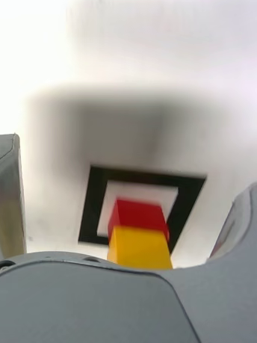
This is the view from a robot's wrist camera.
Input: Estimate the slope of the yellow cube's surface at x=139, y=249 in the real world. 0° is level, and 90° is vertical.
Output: 87 degrees
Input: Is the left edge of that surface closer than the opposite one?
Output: yes
